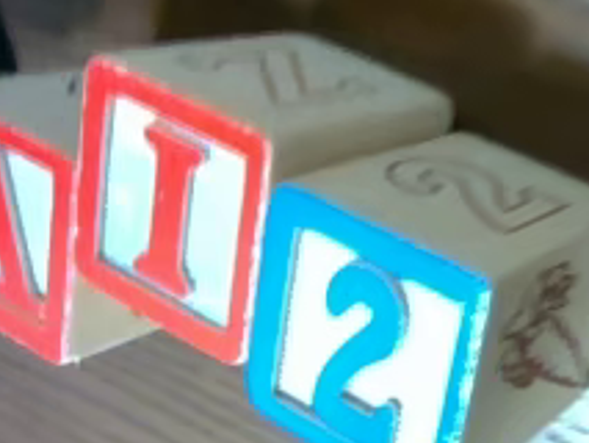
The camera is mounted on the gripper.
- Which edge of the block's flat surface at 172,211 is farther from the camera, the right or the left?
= left
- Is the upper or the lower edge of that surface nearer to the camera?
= upper
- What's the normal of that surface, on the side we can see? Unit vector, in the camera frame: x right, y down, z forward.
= x=-0.73, y=0.23, z=-0.65
